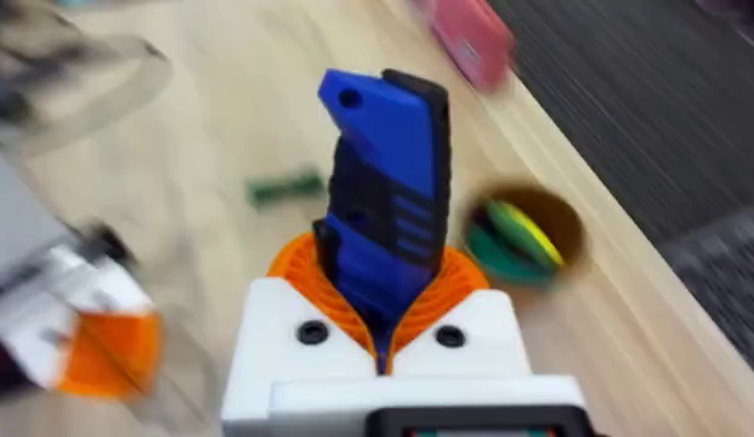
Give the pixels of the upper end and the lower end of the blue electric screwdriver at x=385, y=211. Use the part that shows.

x=396, y=71 and x=374, y=351

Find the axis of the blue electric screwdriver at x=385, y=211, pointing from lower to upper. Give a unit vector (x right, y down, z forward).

[0.06, -0.91, -0.40]

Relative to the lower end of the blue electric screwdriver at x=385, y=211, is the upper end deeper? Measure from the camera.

nope

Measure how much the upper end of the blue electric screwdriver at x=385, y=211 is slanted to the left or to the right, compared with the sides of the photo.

4 degrees to the right

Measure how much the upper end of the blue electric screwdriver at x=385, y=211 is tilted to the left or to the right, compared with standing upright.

9 degrees to the left

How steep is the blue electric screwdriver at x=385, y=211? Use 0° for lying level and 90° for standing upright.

54 degrees

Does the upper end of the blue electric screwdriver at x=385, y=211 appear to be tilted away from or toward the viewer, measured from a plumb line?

away from the viewer

